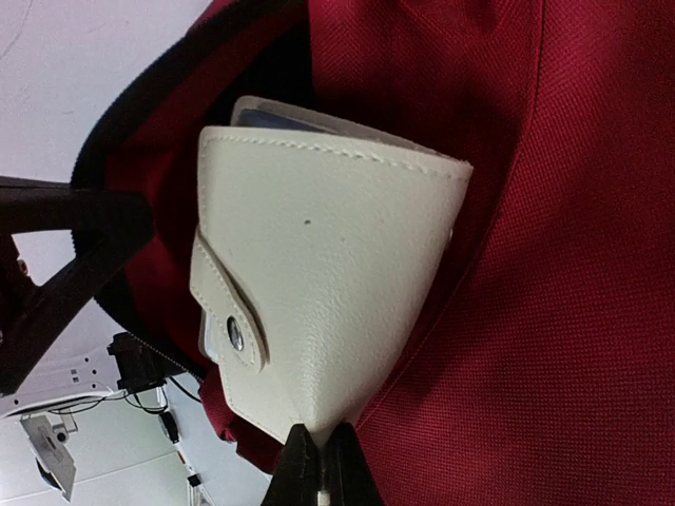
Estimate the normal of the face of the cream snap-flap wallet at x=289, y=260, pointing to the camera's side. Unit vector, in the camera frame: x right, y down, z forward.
[-0.53, 0.14, -0.84]

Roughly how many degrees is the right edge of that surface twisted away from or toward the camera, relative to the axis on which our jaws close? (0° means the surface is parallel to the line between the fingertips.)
33 degrees toward the camera

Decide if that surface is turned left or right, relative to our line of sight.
left

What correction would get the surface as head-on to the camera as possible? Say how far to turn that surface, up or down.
turn it 12 degrees up

